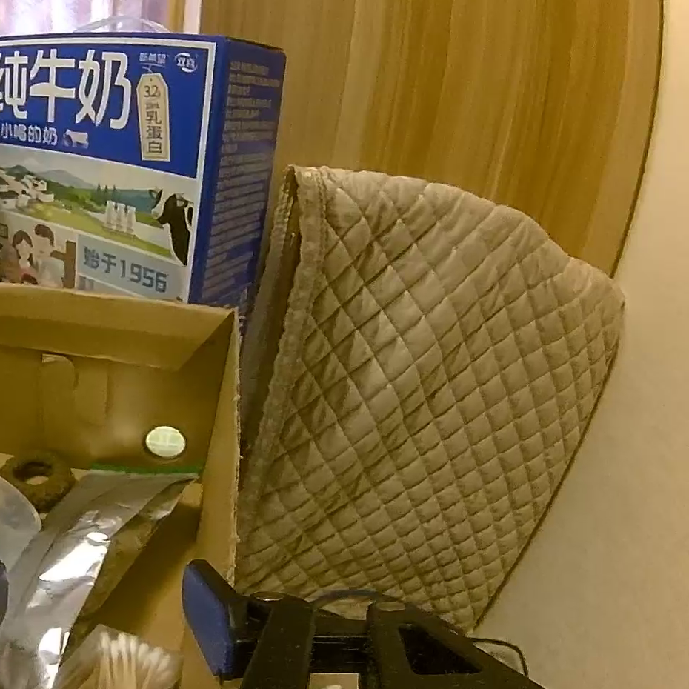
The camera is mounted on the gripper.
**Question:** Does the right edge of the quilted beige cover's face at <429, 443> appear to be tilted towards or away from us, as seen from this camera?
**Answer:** away

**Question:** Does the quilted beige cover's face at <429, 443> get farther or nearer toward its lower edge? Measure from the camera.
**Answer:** farther

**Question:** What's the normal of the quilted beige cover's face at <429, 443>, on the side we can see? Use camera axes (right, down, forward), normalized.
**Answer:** (0.30, 0.35, -0.89)

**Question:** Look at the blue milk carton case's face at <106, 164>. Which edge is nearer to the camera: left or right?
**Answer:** right

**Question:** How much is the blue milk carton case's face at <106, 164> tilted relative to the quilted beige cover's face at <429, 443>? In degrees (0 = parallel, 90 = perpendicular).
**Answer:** 36 deg

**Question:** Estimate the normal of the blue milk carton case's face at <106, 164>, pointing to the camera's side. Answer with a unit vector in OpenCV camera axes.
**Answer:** (-0.31, 0.32, -0.90)

